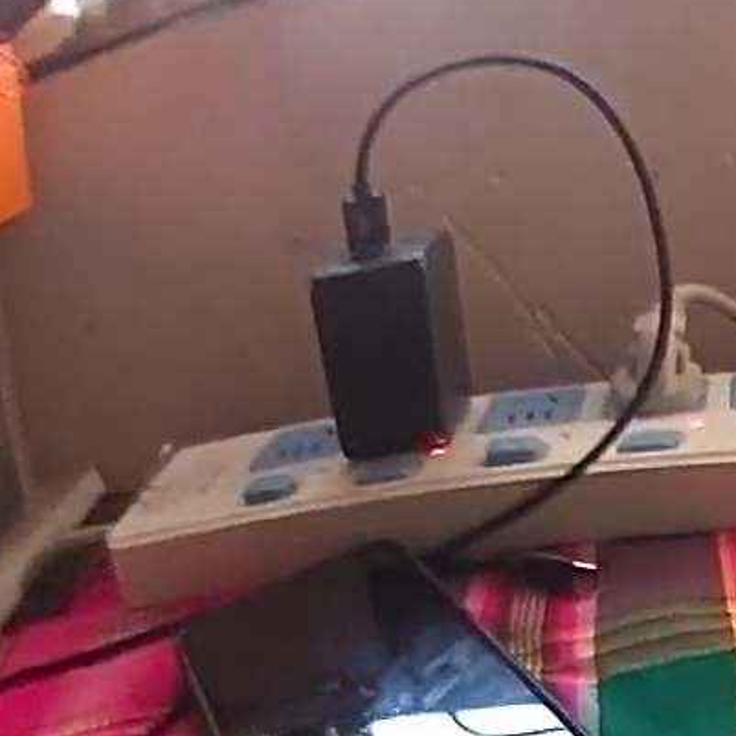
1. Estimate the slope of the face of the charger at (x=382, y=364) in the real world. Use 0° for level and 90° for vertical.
89°.
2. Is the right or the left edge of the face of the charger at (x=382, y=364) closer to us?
The right edge.
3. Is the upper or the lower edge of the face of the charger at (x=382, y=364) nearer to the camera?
The upper edge.
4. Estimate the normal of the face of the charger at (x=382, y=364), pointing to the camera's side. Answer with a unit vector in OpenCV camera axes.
[-0.21, 0.34, -0.92]
